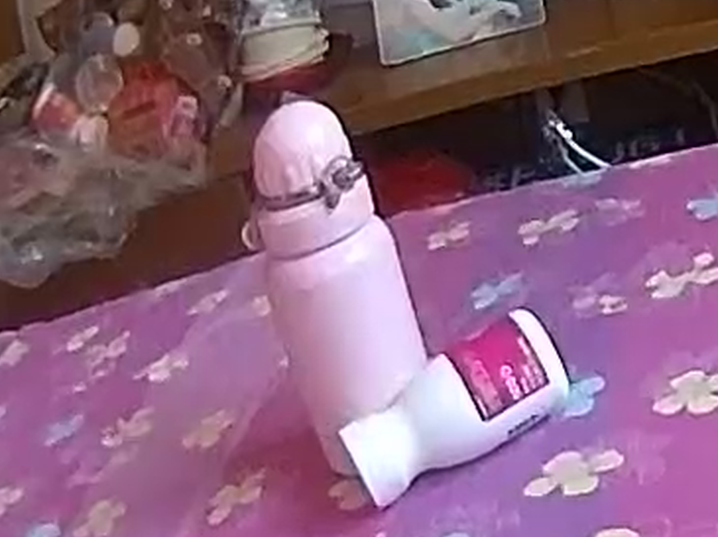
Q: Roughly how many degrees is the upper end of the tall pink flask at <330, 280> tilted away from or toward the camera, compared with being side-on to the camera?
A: Toward by 10 deg
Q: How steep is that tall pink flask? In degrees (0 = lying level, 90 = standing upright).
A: 82 deg
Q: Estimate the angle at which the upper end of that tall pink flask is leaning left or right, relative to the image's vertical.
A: Left by 16 deg
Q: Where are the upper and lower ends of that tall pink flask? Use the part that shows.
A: <284, 103> and <388, 454>
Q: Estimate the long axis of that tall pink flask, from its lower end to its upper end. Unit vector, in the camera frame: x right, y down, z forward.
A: [-0.32, -0.93, -0.17]
